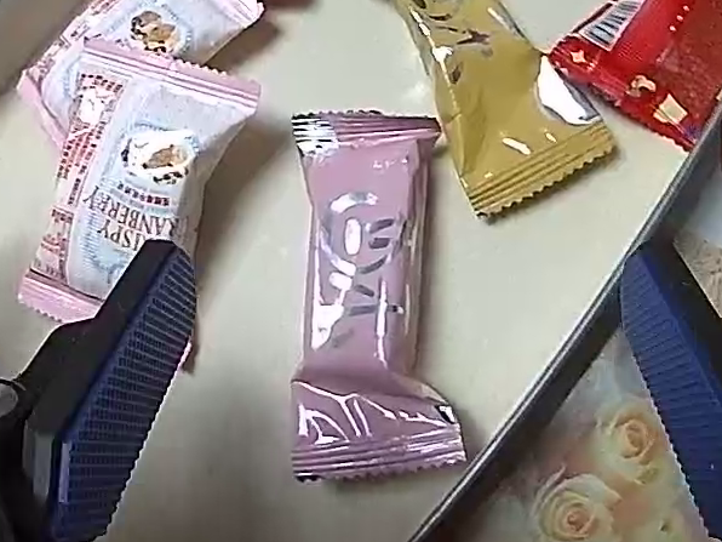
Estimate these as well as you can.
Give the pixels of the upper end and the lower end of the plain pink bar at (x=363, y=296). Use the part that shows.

(x=360, y=110) and (x=369, y=480)

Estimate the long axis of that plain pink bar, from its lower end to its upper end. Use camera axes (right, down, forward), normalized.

[-0.02, -0.97, 0.26]

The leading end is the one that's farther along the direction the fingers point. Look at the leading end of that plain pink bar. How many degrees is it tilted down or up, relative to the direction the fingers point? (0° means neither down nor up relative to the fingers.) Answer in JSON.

{"direction": "up", "degrees": 44}

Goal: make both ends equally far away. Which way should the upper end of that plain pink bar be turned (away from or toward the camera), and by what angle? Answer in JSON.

{"turn": "toward", "degrees": 14}

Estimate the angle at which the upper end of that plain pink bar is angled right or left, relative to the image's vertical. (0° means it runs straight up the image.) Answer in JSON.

{"direction": "left", "degrees": 1}

